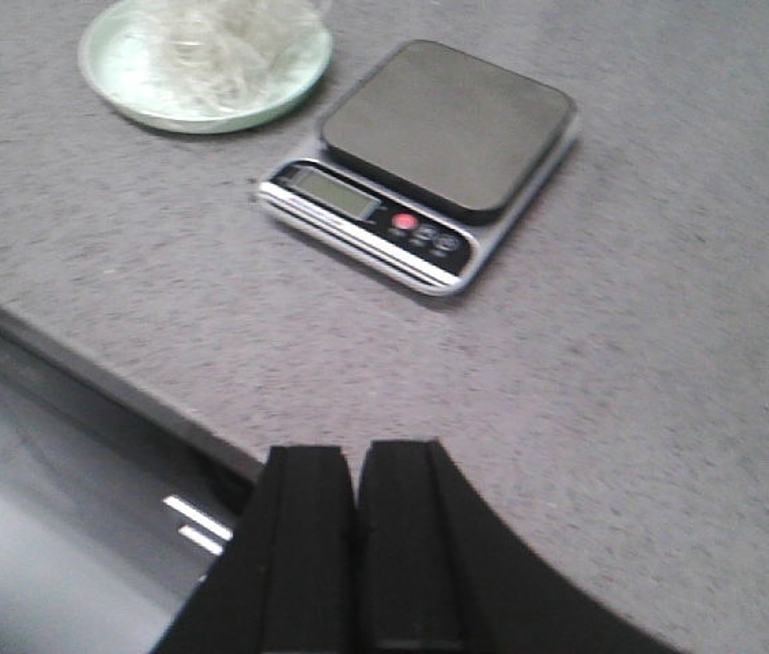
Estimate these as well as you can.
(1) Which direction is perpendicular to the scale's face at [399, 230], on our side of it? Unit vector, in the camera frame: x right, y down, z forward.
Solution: [0.04, -0.50, -0.87]
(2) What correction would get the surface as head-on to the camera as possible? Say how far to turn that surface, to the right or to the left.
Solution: Turn it left by 4°
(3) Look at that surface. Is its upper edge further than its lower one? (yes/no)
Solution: Yes
